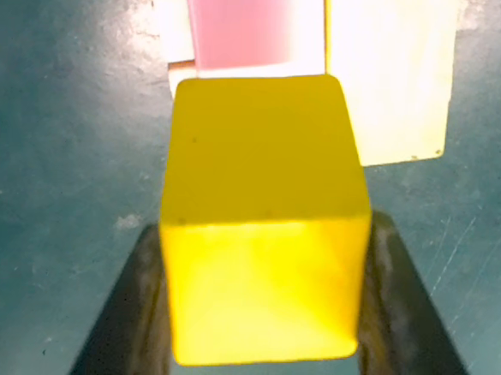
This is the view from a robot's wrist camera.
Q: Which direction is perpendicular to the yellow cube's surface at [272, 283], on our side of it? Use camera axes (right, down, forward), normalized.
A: x=0.00, y=0.70, z=-0.72
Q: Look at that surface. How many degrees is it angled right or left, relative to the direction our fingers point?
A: 0 degrees.
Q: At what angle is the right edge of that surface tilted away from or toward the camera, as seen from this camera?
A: Away by 3 degrees.
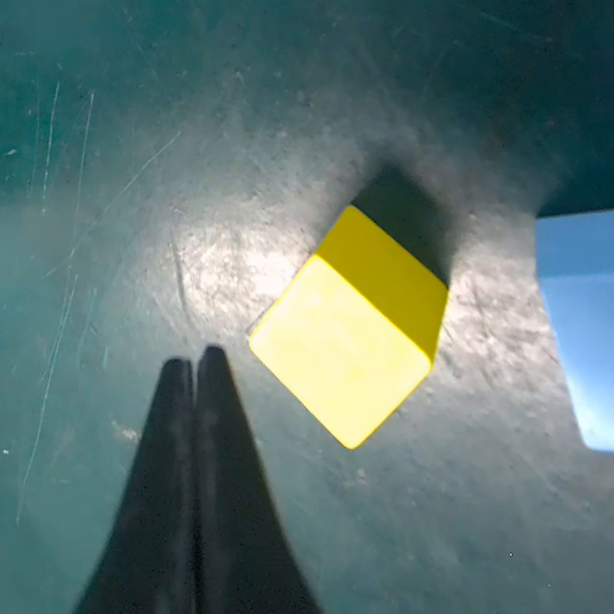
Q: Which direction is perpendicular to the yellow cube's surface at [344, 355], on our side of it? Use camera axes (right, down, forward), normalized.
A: x=-0.30, y=0.43, z=-0.85
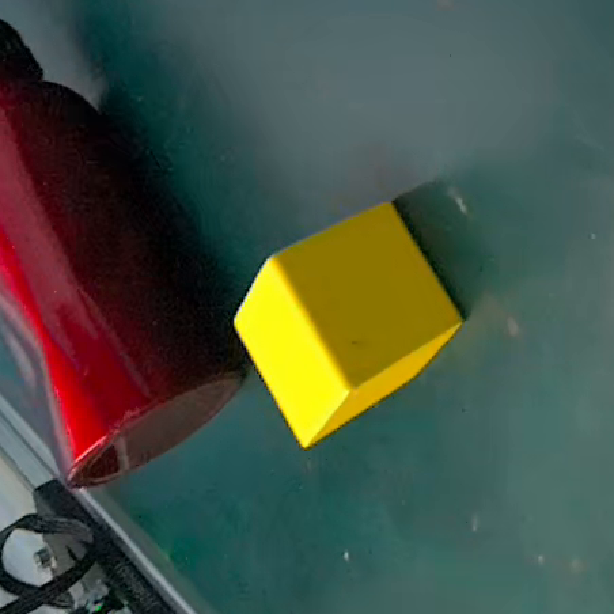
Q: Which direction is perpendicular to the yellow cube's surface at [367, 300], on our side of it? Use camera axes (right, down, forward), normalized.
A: x=0.26, y=-0.35, z=-0.90
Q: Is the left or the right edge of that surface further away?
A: Right.
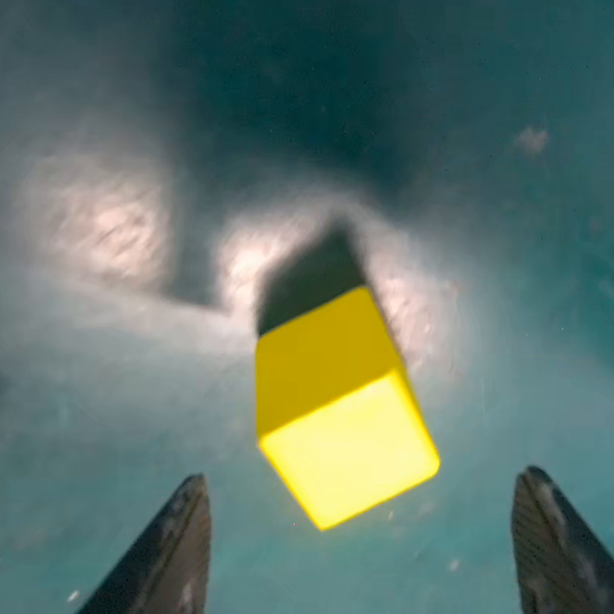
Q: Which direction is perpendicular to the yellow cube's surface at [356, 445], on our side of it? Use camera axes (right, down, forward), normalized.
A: x=0.09, y=0.54, z=-0.83
